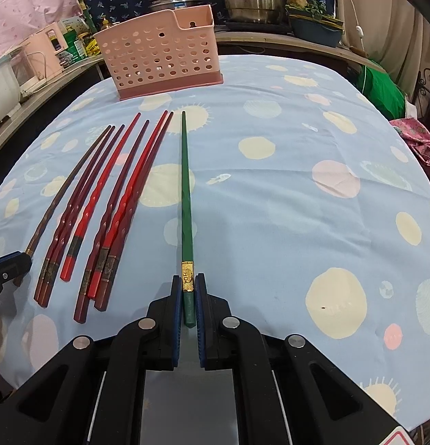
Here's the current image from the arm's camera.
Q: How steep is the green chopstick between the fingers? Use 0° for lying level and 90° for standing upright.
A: 2°.
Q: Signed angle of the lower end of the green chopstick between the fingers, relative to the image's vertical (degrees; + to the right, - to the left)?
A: 2
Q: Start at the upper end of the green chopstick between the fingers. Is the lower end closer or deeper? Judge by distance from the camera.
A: Closer.
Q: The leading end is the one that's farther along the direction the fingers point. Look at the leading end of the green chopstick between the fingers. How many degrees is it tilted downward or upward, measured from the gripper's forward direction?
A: Upward by 42°.
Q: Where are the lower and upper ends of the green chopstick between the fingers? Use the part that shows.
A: (189, 328) and (183, 111)
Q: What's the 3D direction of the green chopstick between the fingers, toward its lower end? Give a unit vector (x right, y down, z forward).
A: (0.10, 0.81, -0.57)
